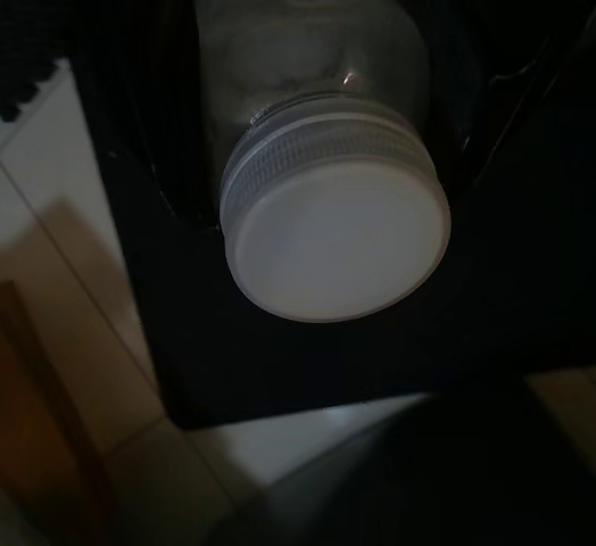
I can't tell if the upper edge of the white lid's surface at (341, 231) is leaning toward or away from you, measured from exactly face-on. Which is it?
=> toward
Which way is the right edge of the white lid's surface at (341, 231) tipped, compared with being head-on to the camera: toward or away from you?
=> away
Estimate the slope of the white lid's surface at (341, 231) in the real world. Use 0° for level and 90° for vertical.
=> 40 degrees
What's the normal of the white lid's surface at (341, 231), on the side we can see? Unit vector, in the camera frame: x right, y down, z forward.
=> x=0.08, y=0.67, z=-0.74
